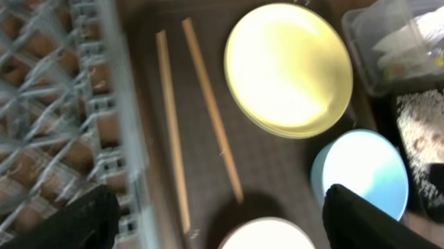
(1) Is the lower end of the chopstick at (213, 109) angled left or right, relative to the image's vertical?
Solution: right
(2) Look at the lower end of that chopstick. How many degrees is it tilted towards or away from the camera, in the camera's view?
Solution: 6° towards
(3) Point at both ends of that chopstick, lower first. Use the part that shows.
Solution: (242, 202) and (185, 18)
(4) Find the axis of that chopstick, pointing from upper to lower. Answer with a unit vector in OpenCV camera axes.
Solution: x=0.30, y=0.95, z=-0.04
